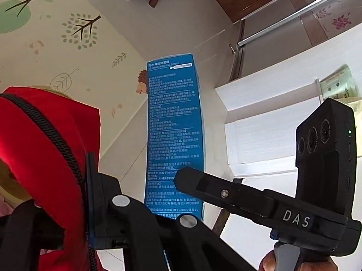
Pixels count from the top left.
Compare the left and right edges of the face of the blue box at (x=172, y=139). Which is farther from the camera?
Left
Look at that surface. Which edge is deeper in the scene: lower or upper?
Upper
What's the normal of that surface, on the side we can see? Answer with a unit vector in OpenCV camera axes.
(-0.18, -0.26, -0.95)
